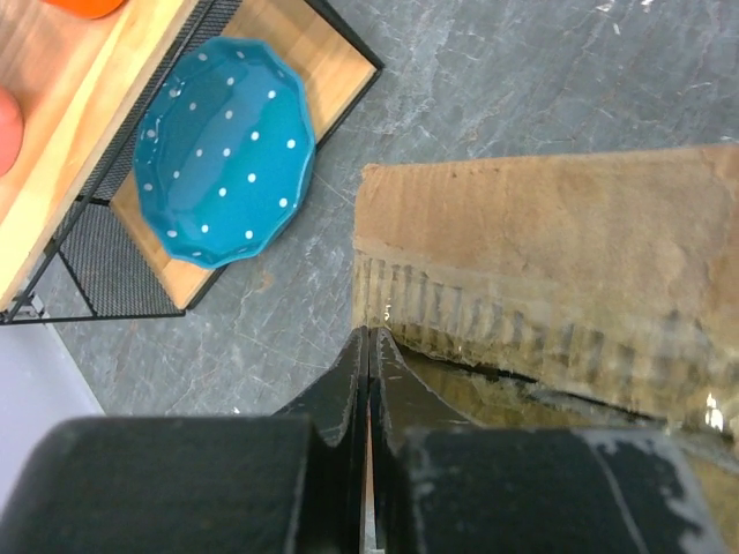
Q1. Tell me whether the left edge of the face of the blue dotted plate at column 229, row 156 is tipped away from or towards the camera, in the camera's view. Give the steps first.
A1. Normal (right, down, forward): (-0.42, 0.00, -0.91)
Result: away

